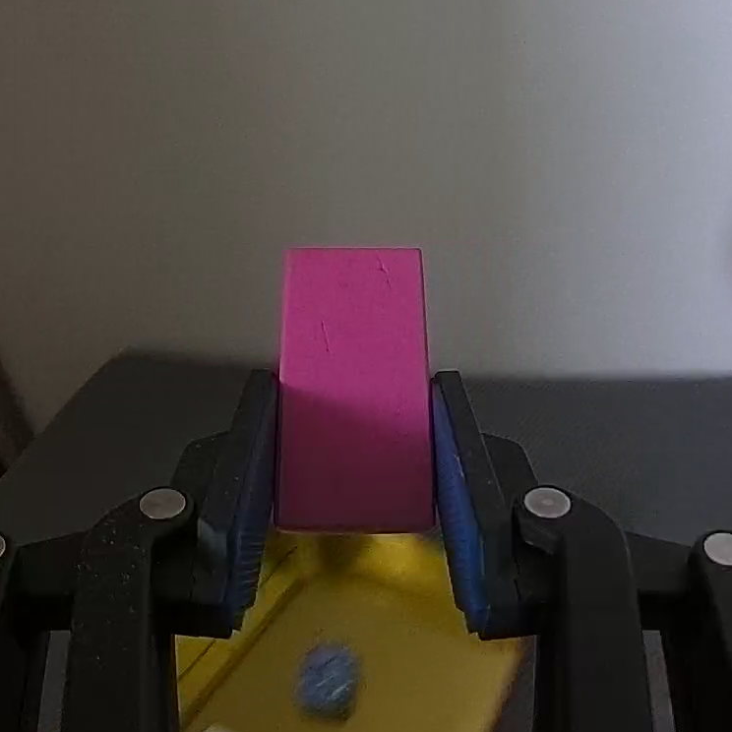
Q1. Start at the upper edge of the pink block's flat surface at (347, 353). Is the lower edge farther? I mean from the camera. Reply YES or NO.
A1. NO

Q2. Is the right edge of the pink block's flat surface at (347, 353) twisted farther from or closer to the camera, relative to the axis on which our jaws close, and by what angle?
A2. closer by 1°

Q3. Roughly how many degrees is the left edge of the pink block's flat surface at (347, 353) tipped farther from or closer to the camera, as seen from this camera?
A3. farther by 2°

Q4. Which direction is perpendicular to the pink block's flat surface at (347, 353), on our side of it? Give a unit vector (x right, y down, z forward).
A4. x=-0.01, y=-0.47, z=-0.88

